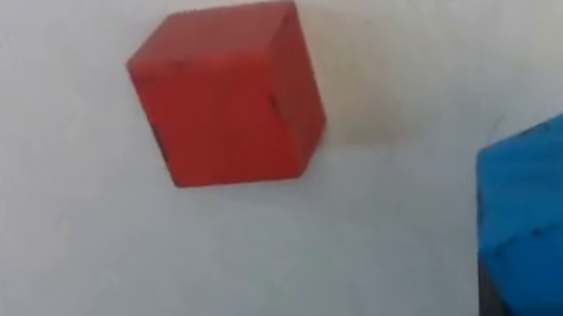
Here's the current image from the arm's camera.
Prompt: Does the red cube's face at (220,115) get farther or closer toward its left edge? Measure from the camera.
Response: Farther

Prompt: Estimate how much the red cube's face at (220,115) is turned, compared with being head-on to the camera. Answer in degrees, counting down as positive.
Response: 26

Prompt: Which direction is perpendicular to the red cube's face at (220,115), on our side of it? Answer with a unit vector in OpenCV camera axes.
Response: [-0.24, 0.45, -0.86]

